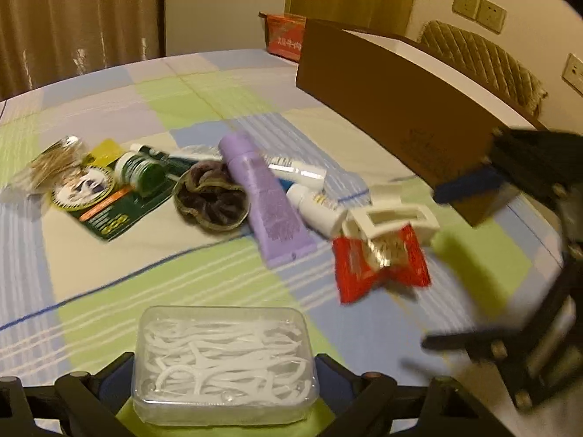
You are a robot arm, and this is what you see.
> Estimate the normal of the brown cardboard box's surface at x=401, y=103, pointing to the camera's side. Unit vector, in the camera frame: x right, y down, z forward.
[-0.80, 0.29, -0.52]
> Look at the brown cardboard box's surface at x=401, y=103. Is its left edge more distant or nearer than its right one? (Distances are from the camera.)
more distant
